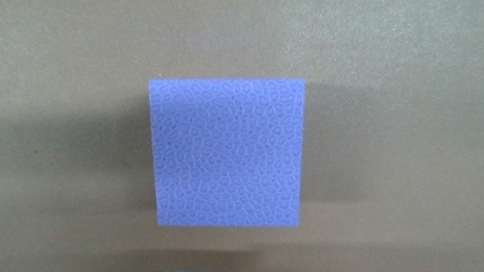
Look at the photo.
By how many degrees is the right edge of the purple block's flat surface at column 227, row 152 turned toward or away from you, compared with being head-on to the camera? toward me by 4°
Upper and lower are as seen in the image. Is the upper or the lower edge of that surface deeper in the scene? the lower edge
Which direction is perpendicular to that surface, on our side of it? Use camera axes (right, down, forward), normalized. (-0.04, 0.12, -0.99)
